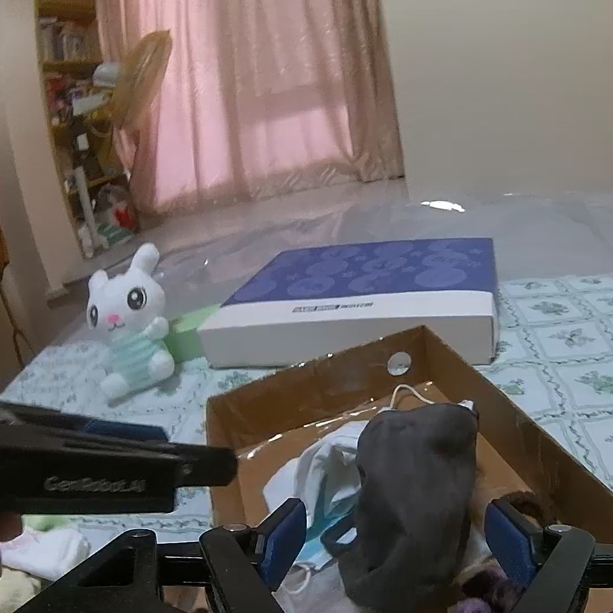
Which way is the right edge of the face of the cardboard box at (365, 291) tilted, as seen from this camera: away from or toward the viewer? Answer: Toward the viewer.
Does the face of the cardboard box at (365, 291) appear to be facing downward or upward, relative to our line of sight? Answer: Upward.
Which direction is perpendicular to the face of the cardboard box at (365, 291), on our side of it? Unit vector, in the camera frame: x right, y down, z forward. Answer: x=-0.23, y=-0.89, z=-0.39
